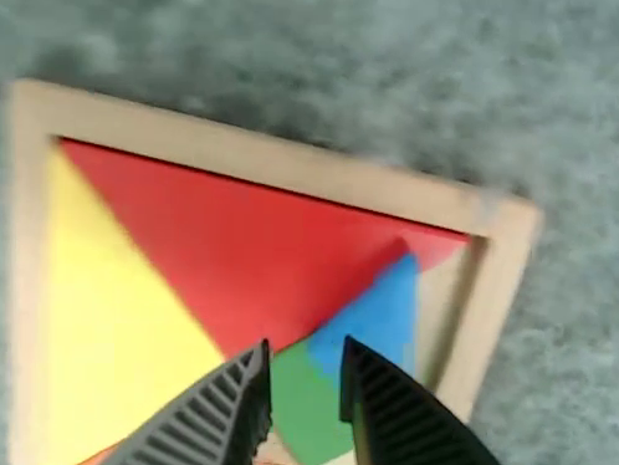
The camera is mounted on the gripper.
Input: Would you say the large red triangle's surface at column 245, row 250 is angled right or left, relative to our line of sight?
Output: left
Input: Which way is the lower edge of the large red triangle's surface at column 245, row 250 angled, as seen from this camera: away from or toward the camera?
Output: away
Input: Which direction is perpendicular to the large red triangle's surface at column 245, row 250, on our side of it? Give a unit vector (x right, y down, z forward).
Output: (-0.07, 0.26, -0.96)
